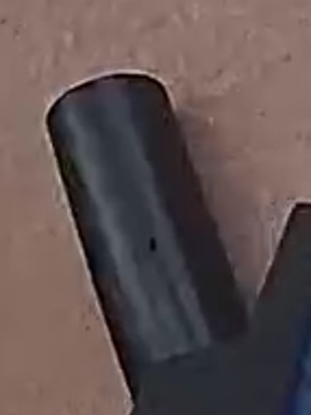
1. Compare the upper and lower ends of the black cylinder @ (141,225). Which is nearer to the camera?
the lower end
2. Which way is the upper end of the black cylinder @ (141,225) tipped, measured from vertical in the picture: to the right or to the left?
to the left
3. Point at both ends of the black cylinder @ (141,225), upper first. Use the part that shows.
(97,77) and (190,371)
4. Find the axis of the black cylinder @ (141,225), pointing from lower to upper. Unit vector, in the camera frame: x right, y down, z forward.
x=-0.27, y=-0.88, z=0.39
